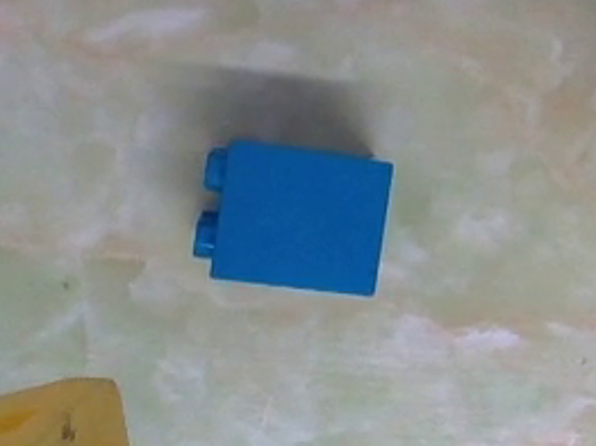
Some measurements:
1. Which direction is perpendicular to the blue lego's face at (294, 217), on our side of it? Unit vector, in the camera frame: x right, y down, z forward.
(0.07, 0.09, -0.99)
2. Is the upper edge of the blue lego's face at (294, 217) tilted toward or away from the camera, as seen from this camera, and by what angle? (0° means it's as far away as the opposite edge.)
5° toward.
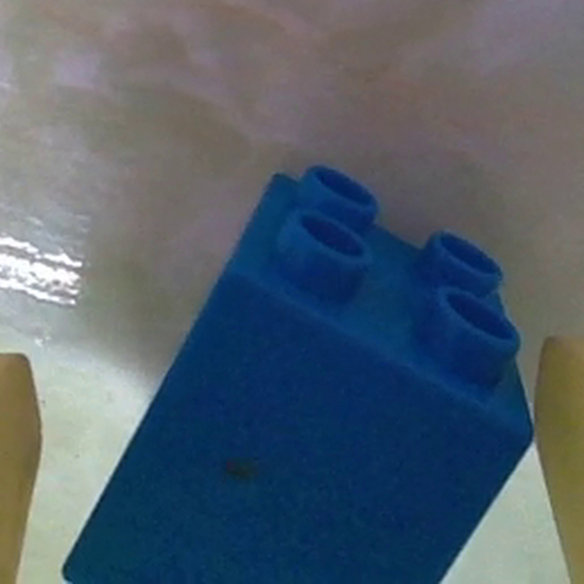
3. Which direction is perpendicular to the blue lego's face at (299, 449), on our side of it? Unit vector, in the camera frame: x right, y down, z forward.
(-0.13, 0.42, -0.90)
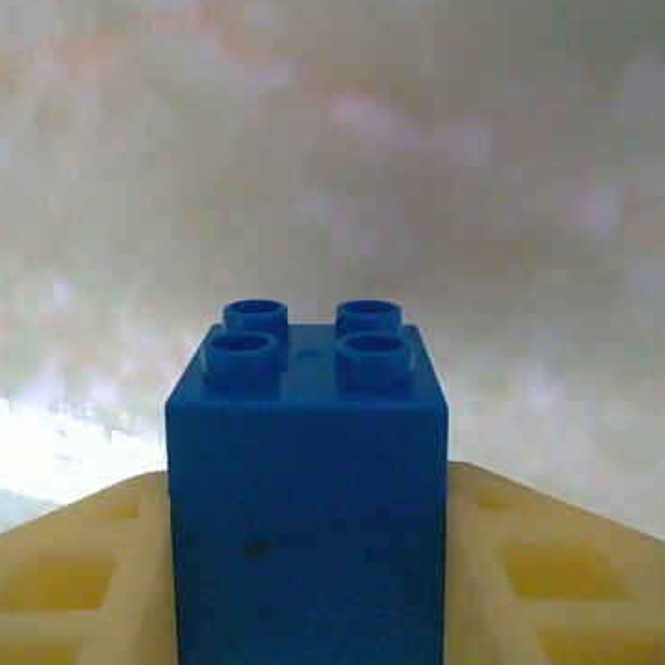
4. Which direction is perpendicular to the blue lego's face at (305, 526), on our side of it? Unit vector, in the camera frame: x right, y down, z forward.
(0.03, 0.27, -0.96)
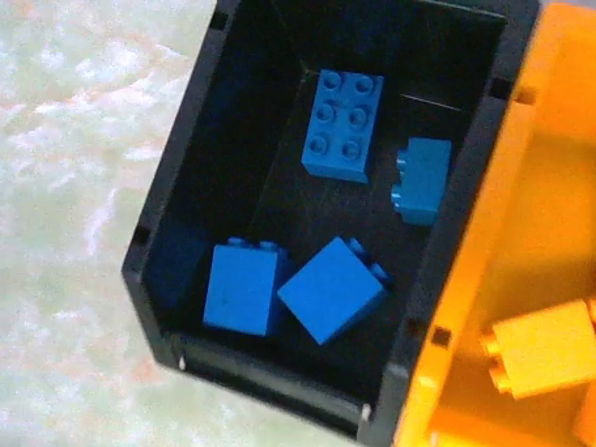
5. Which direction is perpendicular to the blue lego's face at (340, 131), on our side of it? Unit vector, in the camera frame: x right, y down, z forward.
(-0.28, -0.21, -0.94)
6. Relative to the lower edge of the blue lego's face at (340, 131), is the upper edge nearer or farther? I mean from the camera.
Farther.
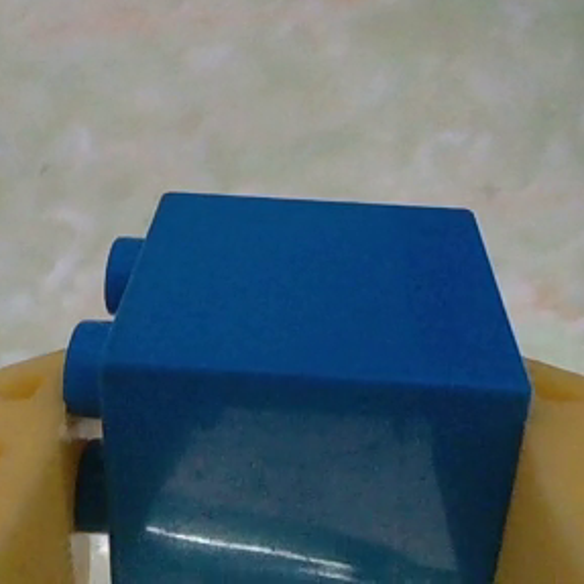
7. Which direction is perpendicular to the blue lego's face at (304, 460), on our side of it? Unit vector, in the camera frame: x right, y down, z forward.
(-0.01, 0.55, -0.84)
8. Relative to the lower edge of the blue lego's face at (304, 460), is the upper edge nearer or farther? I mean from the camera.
Nearer.
